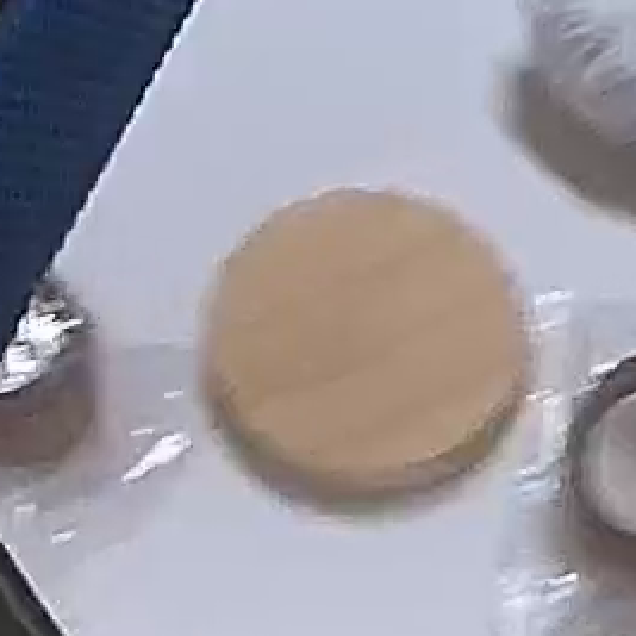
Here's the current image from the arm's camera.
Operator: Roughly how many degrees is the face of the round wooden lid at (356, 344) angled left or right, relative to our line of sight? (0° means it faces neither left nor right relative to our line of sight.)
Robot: Left by 12 degrees.
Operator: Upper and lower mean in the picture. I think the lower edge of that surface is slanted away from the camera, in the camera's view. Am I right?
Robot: No.
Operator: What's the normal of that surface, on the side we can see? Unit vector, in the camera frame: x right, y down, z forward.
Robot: [-0.22, -0.31, -0.92]
